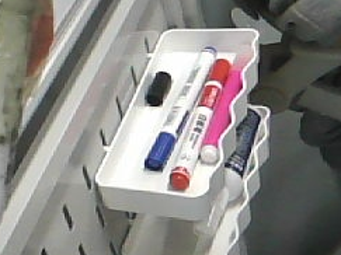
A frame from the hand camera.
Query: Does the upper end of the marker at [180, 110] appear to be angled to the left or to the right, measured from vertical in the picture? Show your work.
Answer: Ends: upper [212, 47]; lower [150, 170]
Result: right
